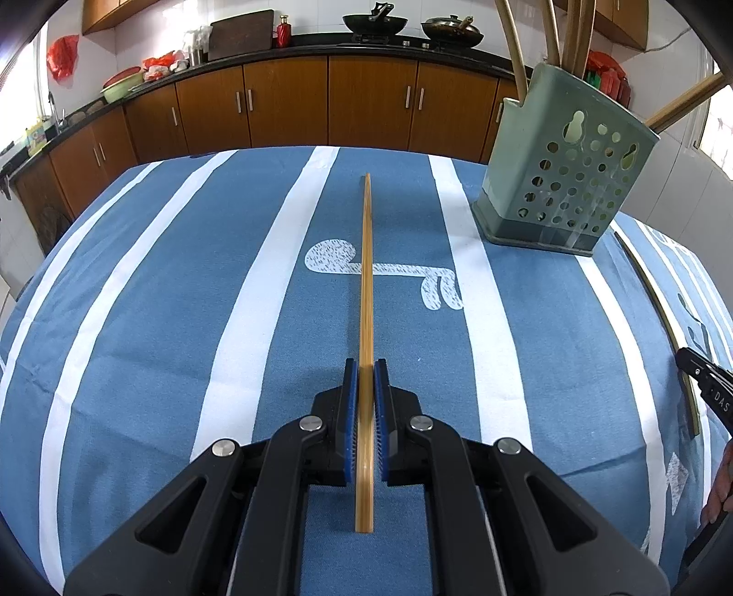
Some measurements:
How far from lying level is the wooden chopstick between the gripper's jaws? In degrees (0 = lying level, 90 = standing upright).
1°
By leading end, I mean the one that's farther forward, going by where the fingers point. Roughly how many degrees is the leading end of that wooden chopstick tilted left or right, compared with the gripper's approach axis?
Right by 1°
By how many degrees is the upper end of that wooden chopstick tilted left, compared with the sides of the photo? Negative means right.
0
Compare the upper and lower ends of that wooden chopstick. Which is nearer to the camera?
Lower
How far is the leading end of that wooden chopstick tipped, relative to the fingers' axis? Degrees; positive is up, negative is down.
34
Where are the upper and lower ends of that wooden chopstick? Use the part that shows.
<367, 173> and <365, 532>
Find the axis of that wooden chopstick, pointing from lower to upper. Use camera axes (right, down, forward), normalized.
x=0.00, y=-0.76, z=0.65
